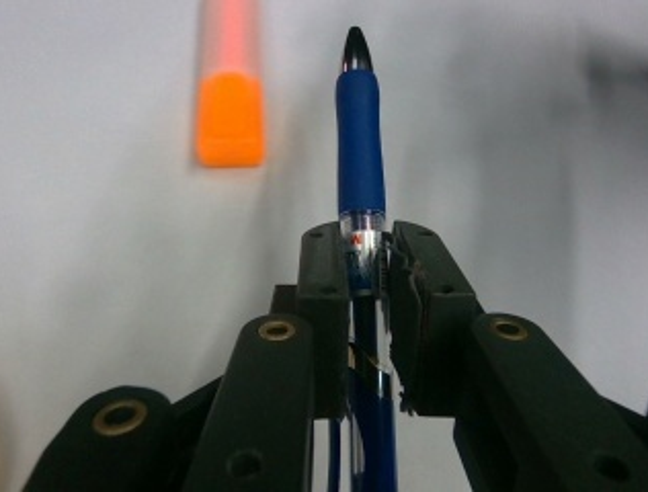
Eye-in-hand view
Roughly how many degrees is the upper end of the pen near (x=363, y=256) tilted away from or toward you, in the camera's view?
away by 14°
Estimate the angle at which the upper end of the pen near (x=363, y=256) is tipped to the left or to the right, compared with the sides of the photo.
left by 2°
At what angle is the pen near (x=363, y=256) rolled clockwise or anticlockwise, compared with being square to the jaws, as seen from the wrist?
anticlockwise by 2°
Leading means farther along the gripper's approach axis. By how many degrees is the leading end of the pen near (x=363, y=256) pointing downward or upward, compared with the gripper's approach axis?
up by 60°
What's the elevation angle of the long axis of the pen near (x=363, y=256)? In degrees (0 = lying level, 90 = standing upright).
15°
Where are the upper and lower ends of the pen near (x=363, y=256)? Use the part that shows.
(x=353, y=27) and (x=372, y=490)
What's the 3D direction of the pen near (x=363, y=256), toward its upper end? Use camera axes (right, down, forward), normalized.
(-0.02, -0.98, 0.21)
